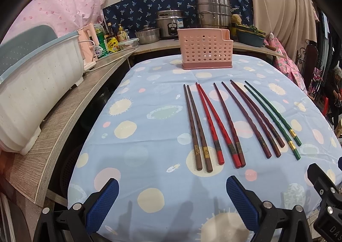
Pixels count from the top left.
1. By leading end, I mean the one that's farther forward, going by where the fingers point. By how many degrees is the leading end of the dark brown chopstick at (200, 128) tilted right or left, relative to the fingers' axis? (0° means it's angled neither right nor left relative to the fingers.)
left by 3°
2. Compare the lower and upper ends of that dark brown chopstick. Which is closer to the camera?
lower
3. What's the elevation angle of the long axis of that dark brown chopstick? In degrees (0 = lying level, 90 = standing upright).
1°
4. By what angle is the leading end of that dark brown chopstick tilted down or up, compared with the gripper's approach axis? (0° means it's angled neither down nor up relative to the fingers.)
up by 34°
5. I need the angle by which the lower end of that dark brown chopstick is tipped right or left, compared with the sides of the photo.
right by 15°
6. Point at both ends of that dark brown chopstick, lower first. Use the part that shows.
(210, 172) and (187, 85)
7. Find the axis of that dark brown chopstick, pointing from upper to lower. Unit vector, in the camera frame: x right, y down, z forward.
x=0.04, y=0.66, z=-0.75
